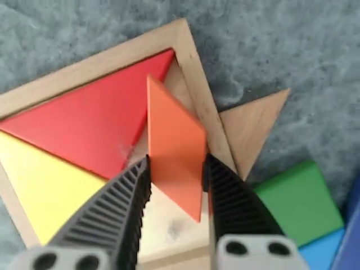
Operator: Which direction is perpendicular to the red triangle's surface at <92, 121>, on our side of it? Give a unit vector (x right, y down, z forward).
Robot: (-0.07, 0.17, -0.98)
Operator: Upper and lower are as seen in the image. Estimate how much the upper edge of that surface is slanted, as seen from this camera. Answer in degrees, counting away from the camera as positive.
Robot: -7
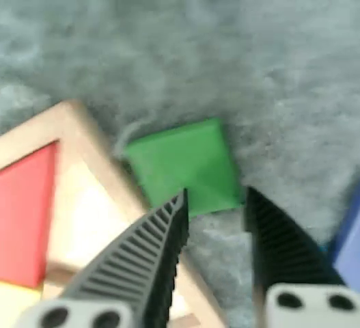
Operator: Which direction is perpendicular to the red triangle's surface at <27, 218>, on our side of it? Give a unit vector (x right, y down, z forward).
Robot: (-0.14, 0.37, -0.92)
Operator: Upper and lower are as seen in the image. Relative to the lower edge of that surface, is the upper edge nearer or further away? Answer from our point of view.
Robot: Nearer
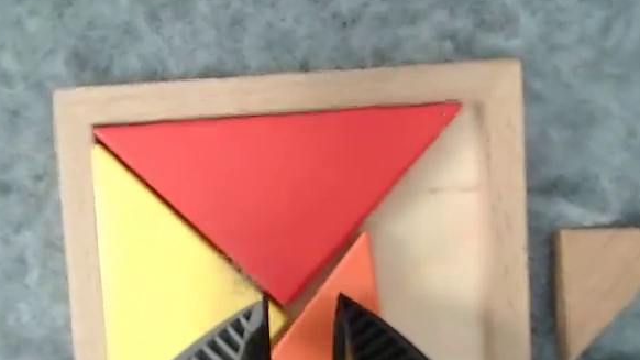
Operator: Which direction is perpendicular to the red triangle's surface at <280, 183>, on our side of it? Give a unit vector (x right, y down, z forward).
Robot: (-0.05, -0.13, -0.99)
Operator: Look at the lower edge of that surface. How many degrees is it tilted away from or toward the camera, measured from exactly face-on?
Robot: 7° toward
